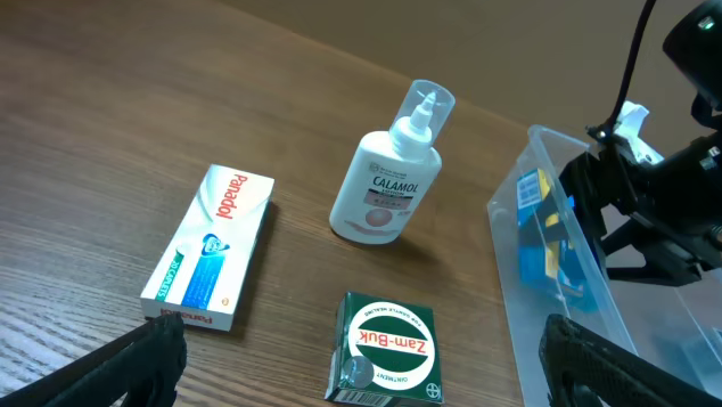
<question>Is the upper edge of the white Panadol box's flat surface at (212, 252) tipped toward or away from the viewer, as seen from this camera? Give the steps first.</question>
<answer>Normal (right, down, forward): (0.29, -0.67, -0.69)
Result: away</answer>
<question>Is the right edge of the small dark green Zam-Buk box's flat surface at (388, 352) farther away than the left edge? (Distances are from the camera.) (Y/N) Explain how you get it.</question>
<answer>Normal (right, down, forward): (0.26, -0.67, -0.69)
Result: Y</answer>
